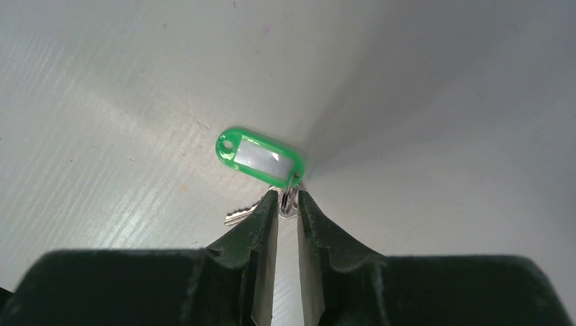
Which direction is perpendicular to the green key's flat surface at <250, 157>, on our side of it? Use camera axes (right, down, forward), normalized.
x=0.00, y=0.40, z=-0.92
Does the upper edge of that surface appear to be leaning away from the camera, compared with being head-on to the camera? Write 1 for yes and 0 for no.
0
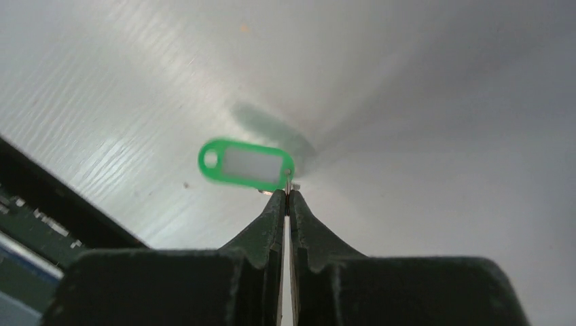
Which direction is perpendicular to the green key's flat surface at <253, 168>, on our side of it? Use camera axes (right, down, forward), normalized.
x=0.04, y=0.02, z=-1.00
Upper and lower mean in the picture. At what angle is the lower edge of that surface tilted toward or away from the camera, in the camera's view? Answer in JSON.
{"direction": "away", "degrees": 2}
